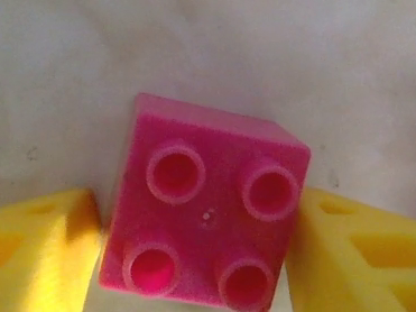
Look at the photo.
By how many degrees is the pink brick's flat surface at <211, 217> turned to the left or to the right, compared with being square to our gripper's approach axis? 3 degrees right.
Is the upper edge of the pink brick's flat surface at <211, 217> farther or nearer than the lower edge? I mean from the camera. Nearer.
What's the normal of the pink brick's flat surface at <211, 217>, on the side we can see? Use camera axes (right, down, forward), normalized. [0.09, 0.34, -0.94]
